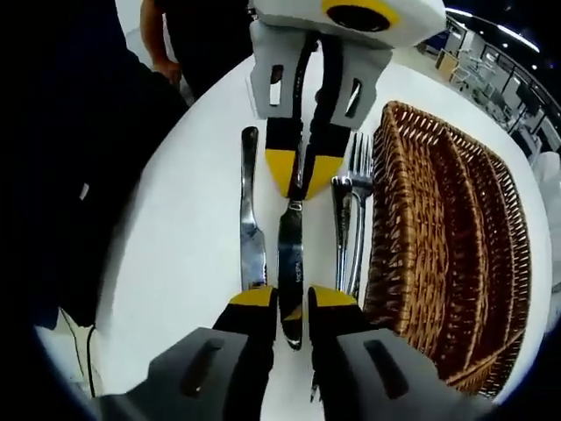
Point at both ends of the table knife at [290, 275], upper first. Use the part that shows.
[290, 200] and [291, 349]
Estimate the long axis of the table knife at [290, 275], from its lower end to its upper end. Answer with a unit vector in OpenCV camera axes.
[0.02, -0.90, 0.43]
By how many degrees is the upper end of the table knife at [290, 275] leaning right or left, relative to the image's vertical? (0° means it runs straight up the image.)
Left by 1°.
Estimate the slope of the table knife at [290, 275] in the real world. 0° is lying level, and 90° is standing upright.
1°.
